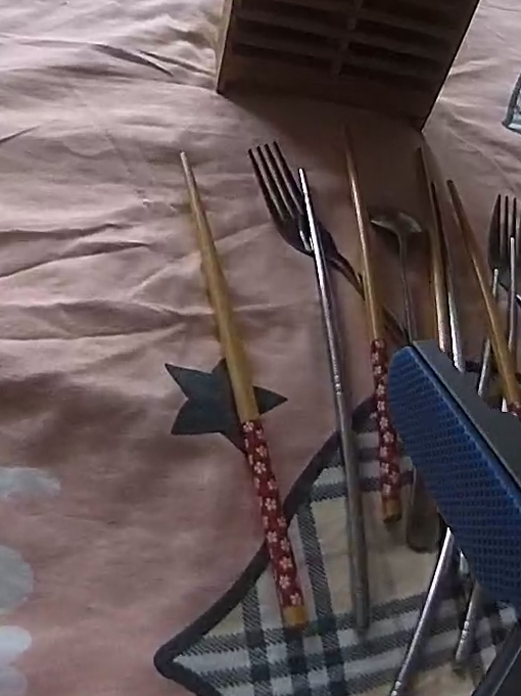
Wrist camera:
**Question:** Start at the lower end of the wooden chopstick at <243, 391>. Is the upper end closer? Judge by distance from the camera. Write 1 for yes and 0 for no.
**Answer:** 0

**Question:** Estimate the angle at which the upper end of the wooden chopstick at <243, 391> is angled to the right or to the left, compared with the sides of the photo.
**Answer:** 14° left

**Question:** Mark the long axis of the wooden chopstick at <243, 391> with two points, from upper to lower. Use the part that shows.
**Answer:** <182, 152> and <296, 627>

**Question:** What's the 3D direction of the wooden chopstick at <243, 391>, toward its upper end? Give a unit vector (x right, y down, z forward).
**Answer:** x=-0.24, y=-0.83, z=0.51

